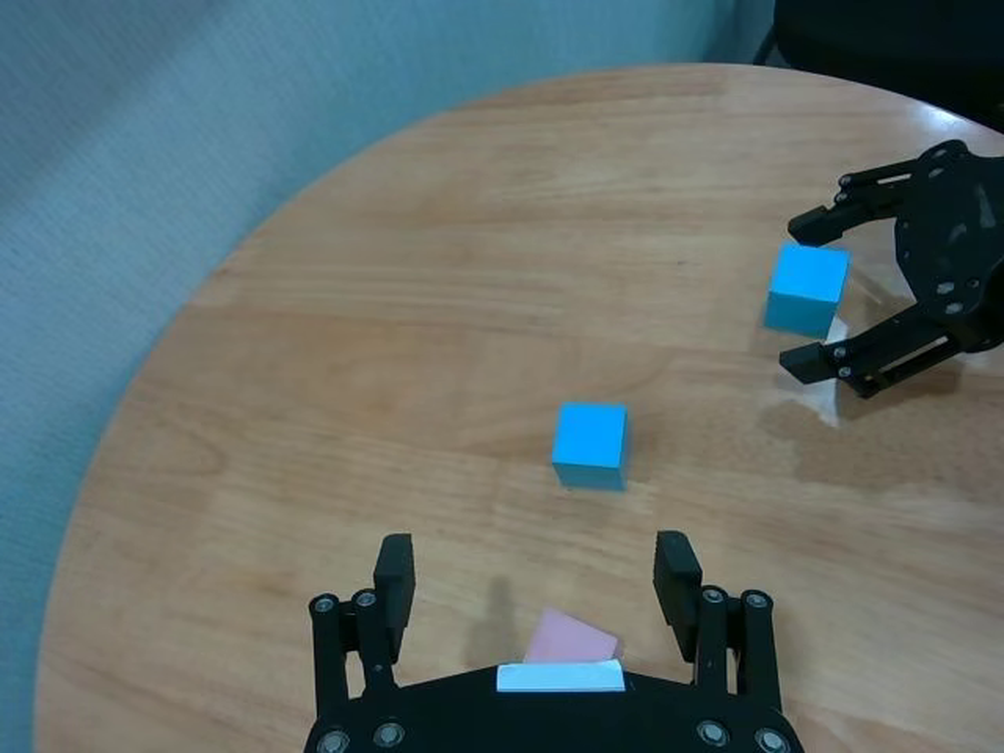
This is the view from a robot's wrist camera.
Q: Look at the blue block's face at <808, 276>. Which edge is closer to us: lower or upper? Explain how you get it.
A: Normal (right, down, forward): [-0.27, -0.48, -0.83]
Result: Lower.
